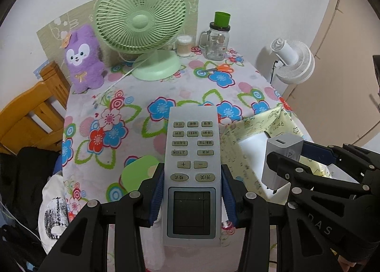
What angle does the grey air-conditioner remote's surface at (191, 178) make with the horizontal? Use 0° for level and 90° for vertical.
7 degrees.
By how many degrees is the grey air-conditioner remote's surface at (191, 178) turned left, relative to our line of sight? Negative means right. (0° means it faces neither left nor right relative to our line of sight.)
3
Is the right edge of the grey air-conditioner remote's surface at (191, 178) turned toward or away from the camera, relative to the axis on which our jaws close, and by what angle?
Toward by 4 degrees.
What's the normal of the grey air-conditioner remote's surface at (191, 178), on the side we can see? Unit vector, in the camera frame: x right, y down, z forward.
(-0.06, -0.40, -0.92)
